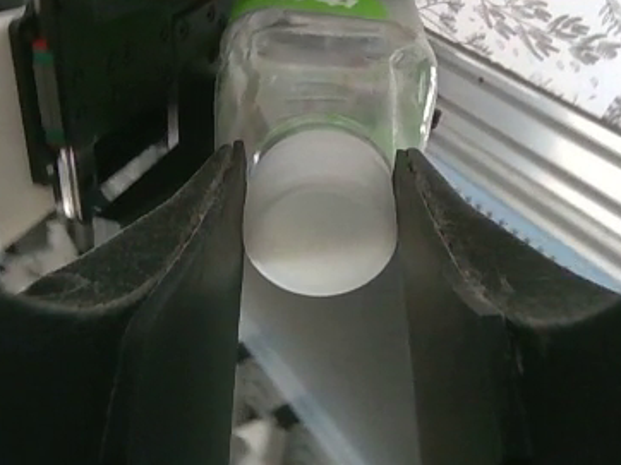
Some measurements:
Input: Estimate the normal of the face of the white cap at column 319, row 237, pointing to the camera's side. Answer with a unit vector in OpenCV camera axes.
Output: x=-0.01, y=0.57, z=-0.82
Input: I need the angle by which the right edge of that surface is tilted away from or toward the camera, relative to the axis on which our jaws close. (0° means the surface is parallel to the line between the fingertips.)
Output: 1° away
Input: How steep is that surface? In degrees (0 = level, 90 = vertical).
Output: 54°
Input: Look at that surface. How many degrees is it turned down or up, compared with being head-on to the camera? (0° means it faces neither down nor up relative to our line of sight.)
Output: 35° down
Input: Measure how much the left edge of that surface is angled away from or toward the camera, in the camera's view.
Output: 0°
